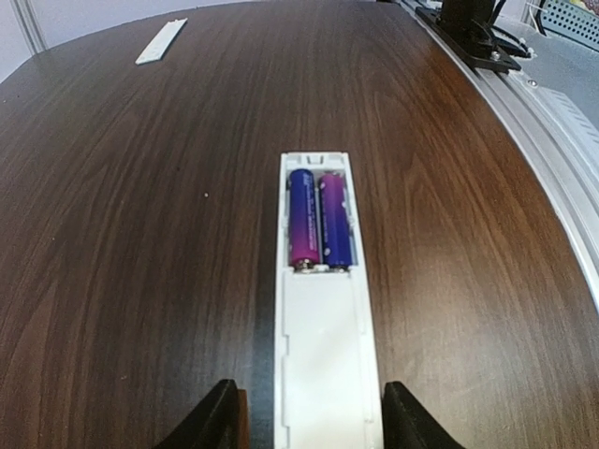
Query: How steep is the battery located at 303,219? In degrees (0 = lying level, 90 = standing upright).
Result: 1 deg.
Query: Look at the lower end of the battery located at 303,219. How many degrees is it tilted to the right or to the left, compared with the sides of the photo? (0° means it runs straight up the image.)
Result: Right by 3 deg.
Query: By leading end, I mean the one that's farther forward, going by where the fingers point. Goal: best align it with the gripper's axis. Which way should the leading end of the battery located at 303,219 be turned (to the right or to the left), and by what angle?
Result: Turn it right by 4 deg.
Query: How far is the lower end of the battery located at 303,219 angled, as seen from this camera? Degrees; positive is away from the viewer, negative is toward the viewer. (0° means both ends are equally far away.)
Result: -41
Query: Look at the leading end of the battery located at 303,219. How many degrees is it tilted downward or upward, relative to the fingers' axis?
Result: Up by 29 deg.
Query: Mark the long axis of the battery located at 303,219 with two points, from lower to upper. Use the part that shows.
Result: 306,269 and 300,169
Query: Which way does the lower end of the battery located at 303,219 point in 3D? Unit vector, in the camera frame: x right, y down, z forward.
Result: (0.03, 0.78, -0.62)
